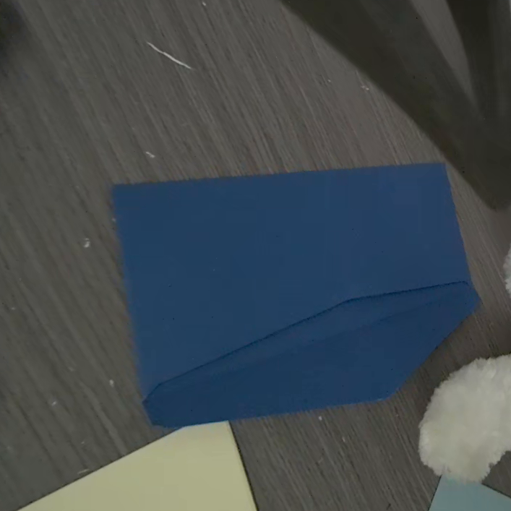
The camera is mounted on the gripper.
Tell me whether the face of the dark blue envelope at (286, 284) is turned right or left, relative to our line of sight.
Right.
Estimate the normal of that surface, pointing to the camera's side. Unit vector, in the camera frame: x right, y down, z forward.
(0.30, -0.17, -0.94)
